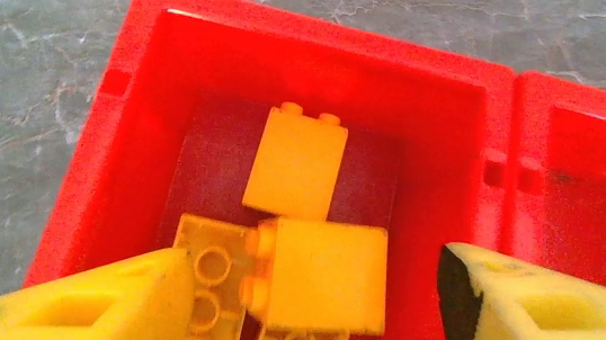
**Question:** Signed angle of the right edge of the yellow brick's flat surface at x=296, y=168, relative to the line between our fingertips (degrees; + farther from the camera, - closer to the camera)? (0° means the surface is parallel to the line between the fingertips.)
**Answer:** 6

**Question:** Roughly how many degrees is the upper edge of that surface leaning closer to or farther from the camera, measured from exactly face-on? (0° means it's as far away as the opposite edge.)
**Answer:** 8° farther

